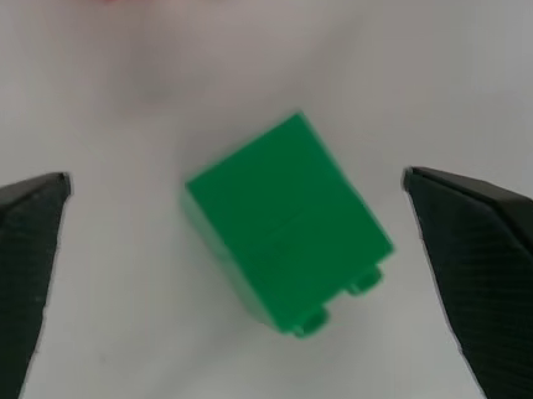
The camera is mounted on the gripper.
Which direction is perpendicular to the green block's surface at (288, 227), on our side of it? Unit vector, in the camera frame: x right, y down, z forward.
[0.15, -0.10, -0.98]

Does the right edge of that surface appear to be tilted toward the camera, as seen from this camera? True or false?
false

